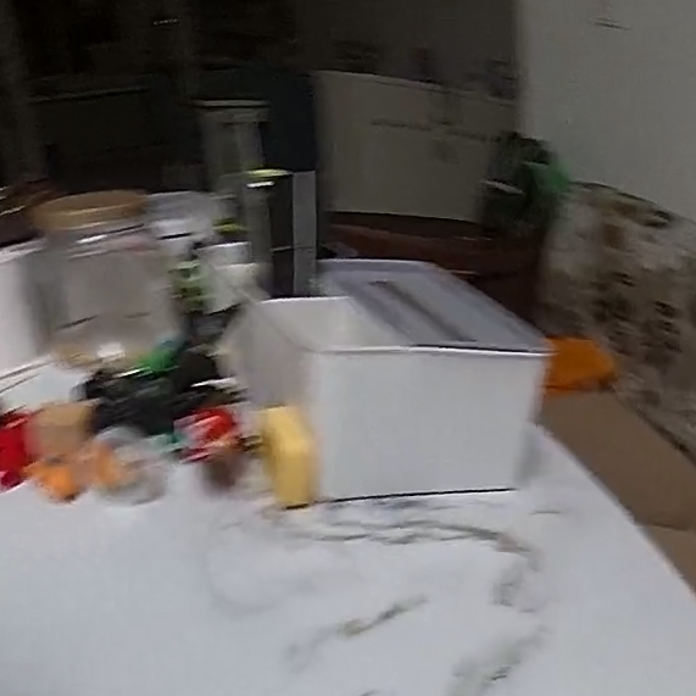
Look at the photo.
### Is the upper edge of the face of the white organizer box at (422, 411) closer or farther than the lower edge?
closer

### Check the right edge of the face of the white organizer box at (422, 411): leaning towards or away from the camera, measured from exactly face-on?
away

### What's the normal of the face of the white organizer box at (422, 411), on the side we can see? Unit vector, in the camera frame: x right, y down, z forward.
x=0.39, y=0.34, z=-0.86

